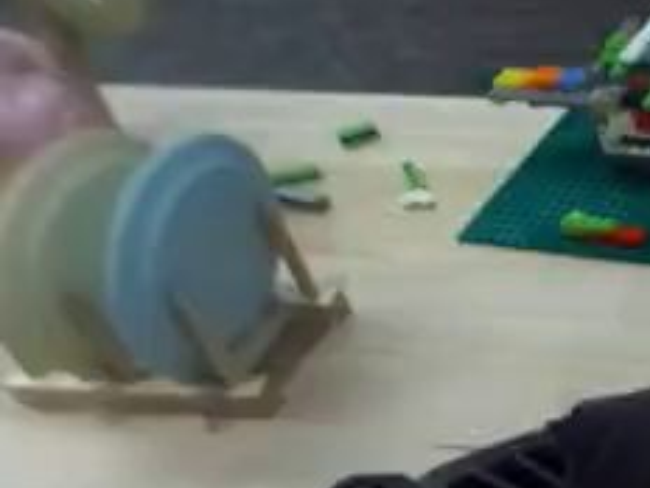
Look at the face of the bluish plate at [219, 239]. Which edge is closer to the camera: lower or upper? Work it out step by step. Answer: Normal (right, down, forward): x=0.86, y=0.11, z=-0.50
Result: upper
